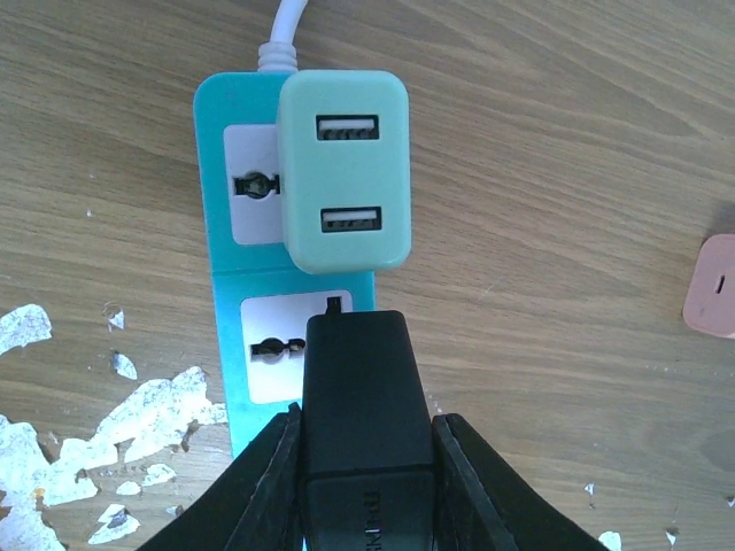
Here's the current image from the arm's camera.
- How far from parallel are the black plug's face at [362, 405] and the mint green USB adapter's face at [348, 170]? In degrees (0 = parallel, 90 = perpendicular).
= 67°.
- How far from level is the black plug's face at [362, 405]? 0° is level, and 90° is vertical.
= 68°.
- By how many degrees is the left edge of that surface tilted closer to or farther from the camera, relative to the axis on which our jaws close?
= 0°.
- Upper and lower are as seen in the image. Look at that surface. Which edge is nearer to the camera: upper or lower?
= The lower edge.
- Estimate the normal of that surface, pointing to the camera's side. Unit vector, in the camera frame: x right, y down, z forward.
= (-0.01, -0.84, -0.54)
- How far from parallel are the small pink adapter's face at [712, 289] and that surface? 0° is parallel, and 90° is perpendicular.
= 75°.
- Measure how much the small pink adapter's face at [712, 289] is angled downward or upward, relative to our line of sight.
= Upward by 10°.
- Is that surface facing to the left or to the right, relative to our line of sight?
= To the left.
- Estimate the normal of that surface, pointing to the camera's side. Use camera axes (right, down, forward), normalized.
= (-0.97, -0.15, -0.22)
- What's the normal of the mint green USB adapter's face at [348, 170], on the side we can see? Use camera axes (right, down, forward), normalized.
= (0.18, 0.15, -0.97)
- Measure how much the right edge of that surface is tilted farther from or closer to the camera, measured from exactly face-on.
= Farther from the camera by 8°.
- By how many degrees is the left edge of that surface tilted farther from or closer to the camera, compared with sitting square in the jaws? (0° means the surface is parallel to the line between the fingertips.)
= Closer to the camera by 11°.
